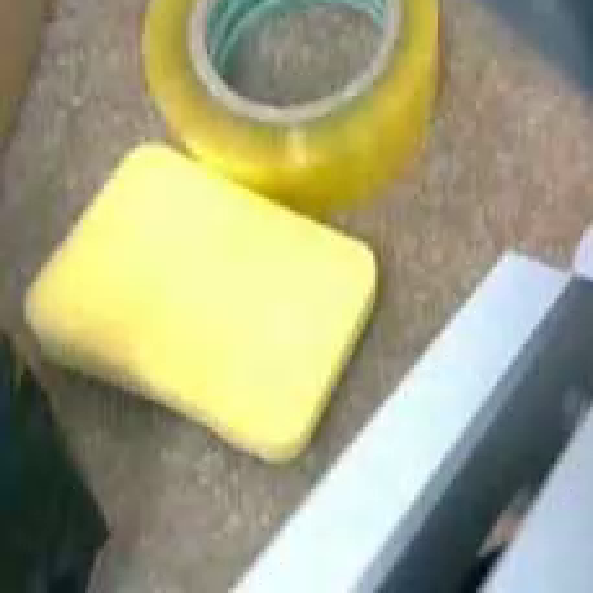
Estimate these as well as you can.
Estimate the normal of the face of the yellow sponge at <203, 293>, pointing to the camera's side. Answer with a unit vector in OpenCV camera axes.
[-0.13, -0.30, -0.94]
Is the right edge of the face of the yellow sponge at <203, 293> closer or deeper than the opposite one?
closer
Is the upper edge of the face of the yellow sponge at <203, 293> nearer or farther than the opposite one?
farther
